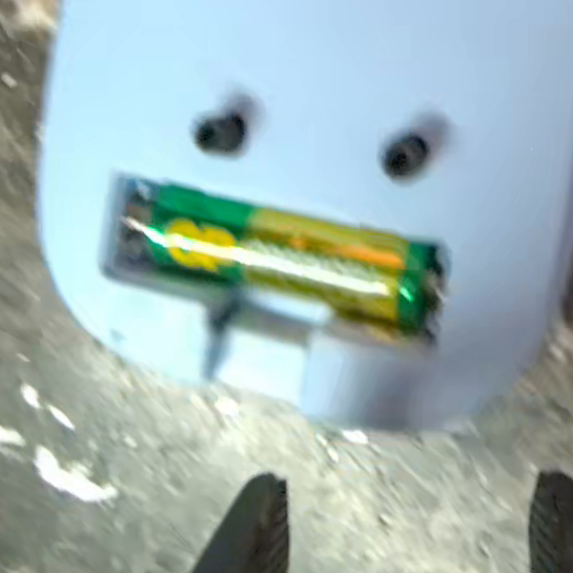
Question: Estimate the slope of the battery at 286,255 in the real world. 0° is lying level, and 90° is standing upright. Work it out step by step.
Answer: Ends: left 120,214; right 443,295
Axis, right to left (right, down, forward): x=-0.92, y=-0.23, z=0.32
Up: x=-0.36, y=0.22, z=-0.90
Result: 0°

